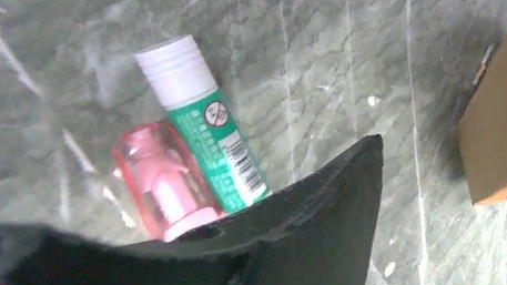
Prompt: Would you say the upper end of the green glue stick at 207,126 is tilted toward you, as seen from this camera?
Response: yes

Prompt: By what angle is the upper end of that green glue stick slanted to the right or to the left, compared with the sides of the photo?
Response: to the left by 28 deg

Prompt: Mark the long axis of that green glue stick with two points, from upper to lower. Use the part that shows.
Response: 163,42 and 249,206

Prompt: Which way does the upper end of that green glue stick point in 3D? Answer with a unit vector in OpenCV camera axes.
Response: x=-0.41, y=-0.87, z=-0.27

